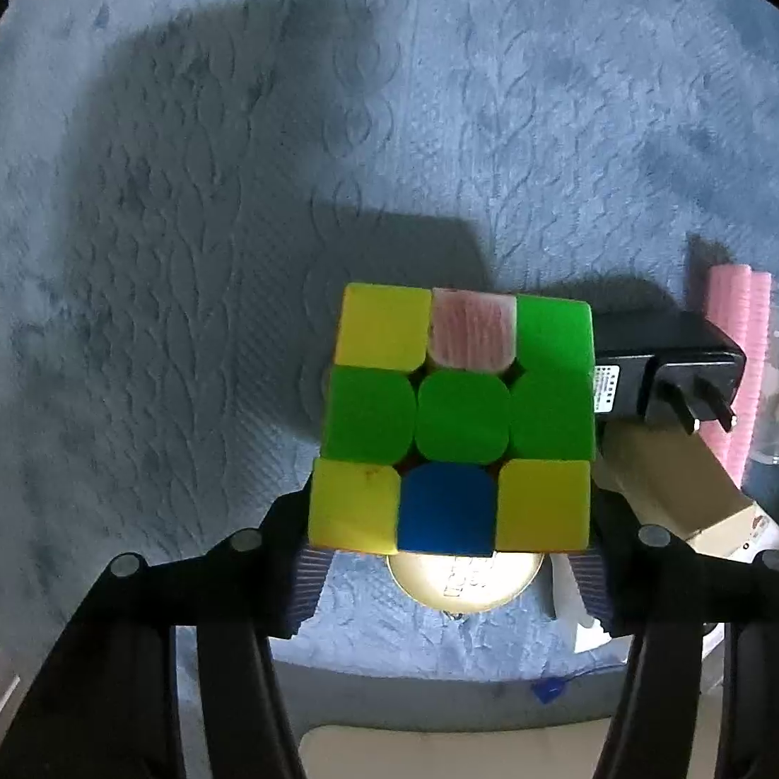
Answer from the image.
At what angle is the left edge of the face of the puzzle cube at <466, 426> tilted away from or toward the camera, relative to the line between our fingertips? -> 0 degrees
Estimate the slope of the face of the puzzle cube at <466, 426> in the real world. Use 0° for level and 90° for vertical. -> 21 degrees
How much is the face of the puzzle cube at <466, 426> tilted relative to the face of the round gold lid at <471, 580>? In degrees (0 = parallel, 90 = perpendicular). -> 25 degrees
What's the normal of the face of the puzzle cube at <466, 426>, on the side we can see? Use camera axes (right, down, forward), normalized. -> [-0.11, -0.16, -0.98]
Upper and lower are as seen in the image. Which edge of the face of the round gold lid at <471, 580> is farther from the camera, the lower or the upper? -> Lower
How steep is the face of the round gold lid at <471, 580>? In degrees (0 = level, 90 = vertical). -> 4 degrees
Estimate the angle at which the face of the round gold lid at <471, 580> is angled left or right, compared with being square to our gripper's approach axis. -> Right by 4 degrees
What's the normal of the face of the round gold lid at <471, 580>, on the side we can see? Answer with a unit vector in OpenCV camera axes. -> [-0.04, 0.27, -0.96]
